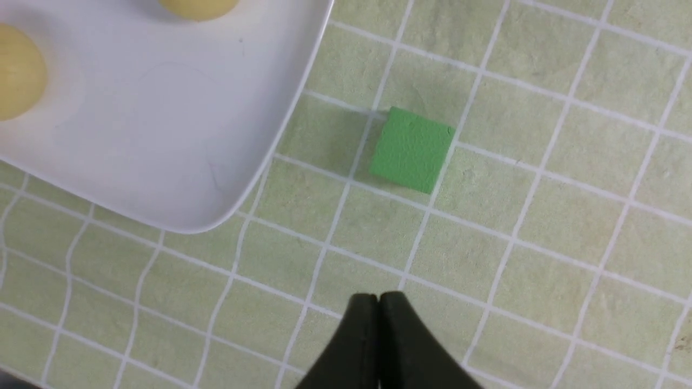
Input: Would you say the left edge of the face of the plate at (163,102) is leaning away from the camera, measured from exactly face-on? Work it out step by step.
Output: Normal (right, down, forward): (-0.15, 0.03, -0.99)
Result: Yes
